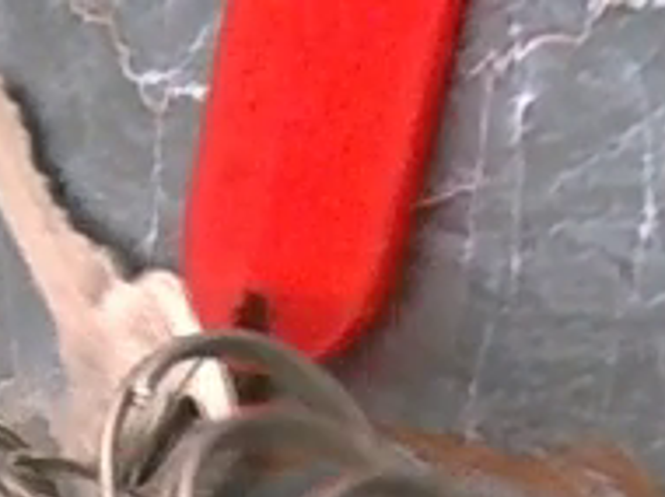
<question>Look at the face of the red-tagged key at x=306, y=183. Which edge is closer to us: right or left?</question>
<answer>The right edge</answer>
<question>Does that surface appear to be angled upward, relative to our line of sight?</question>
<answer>Yes</answer>
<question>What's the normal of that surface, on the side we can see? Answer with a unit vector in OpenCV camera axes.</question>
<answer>(-0.66, -0.21, -0.72)</answer>
